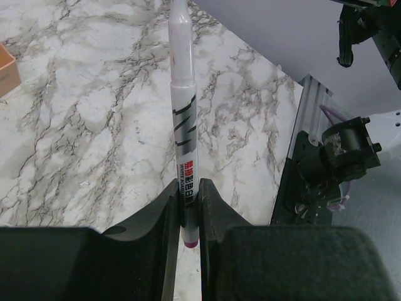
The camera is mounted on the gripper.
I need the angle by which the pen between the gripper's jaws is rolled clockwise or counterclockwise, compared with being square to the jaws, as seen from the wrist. 0°
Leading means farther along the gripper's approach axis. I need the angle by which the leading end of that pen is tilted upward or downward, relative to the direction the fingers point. upward by 72°
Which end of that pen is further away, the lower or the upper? the lower end
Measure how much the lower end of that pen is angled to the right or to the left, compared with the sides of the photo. to the right by 3°
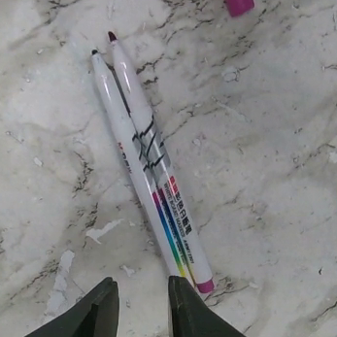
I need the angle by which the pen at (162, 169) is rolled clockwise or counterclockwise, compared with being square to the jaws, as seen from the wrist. counterclockwise by 24°
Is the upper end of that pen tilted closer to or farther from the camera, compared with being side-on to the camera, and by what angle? closer to the camera by 11°
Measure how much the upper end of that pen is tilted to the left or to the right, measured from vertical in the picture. to the left by 21°
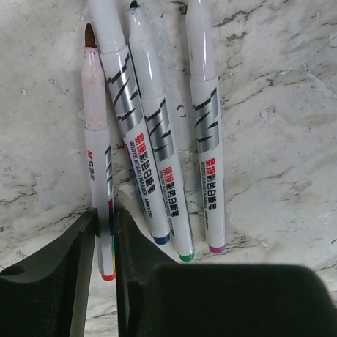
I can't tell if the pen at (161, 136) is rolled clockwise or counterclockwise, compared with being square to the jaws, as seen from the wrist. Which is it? counterclockwise
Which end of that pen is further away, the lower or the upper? the lower end
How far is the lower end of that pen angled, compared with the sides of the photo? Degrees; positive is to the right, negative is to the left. 12
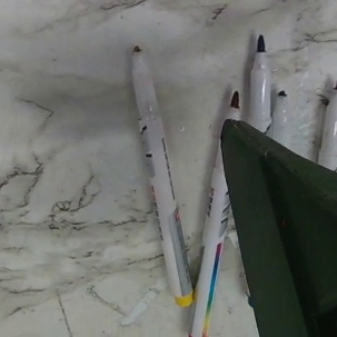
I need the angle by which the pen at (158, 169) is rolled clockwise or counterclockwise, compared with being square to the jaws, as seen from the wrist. counterclockwise by 13°
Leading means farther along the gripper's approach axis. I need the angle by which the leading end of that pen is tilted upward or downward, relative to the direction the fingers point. upward by 54°
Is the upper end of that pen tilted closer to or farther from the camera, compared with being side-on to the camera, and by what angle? closer to the camera by 29°
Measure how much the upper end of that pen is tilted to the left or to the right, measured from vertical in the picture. to the left by 11°
